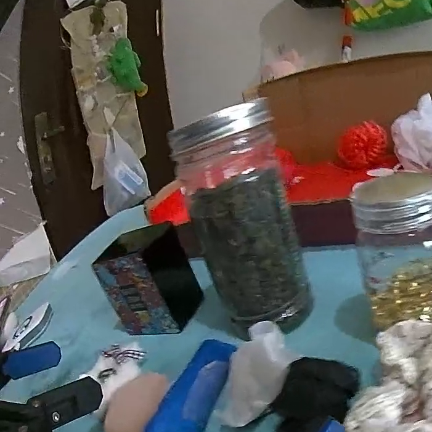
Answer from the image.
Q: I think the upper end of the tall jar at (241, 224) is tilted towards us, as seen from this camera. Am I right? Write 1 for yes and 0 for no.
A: 1
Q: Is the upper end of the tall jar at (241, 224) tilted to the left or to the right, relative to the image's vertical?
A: Left.
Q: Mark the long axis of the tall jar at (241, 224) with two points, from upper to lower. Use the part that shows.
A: (220, 110) and (276, 335)
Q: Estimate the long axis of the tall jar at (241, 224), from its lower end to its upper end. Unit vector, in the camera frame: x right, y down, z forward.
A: (-0.30, -0.92, -0.24)
